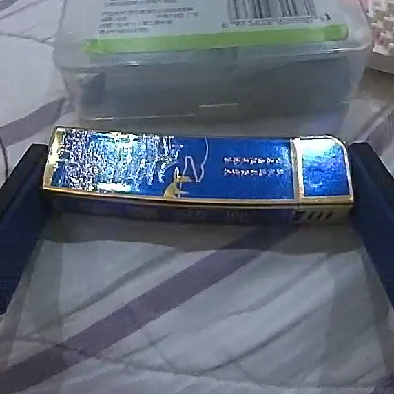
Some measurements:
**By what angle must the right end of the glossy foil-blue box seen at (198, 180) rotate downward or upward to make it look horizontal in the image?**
Turn it 2° upward.

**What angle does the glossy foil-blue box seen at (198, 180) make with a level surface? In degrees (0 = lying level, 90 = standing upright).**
1°.

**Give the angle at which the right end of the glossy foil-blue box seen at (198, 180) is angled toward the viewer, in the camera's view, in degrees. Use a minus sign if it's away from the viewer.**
3

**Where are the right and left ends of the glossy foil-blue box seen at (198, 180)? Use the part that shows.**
(352, 180) and (44, 168)

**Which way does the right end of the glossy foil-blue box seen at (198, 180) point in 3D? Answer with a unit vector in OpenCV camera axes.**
[1.00, 0.04, -0.04]

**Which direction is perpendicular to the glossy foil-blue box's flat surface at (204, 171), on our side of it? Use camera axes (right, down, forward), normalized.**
[-0.02, -0.35, -0.94]

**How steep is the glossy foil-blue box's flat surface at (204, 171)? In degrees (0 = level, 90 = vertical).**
2°.

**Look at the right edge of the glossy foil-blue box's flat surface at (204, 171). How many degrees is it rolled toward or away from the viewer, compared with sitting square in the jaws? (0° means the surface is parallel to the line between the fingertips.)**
2° toward the viewer.

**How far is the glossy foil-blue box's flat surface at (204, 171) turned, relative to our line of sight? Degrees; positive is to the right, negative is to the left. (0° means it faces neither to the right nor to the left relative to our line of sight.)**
0

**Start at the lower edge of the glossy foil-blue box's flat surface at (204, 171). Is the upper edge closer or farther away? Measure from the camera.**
Farther away.

